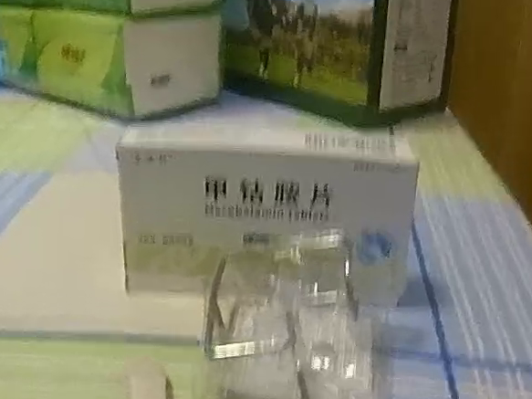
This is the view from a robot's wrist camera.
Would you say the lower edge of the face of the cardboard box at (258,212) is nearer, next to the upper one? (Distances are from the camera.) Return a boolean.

false

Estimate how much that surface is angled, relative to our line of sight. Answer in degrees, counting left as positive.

2

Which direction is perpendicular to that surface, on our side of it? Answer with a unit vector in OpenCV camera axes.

[-0.02, 0.36, -0.93]

